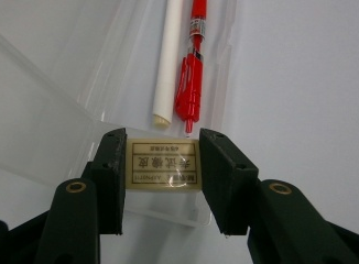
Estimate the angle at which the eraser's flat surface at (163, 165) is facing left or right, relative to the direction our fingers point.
3 degrees right

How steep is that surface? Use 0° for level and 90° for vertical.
5 degrees

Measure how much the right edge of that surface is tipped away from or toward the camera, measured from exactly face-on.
8 degrees away from the camera

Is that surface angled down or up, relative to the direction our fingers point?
up

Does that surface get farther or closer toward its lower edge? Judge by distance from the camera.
closer

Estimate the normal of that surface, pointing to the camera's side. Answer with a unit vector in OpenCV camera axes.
(0.19, -0.33, -0.93)

